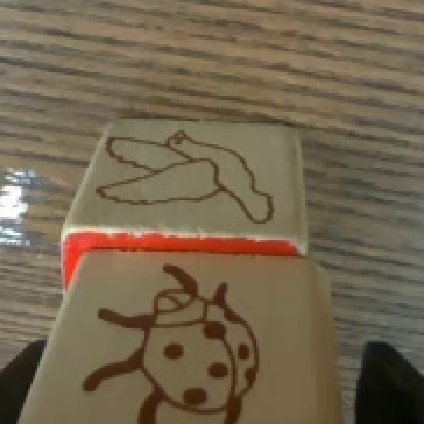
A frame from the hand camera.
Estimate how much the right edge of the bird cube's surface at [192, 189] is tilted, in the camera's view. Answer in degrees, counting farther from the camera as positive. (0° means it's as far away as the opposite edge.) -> 3
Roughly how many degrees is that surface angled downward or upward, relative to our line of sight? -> 57° upward
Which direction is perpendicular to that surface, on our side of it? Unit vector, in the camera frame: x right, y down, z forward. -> x=0.04, y=-0.82, z=-0.57
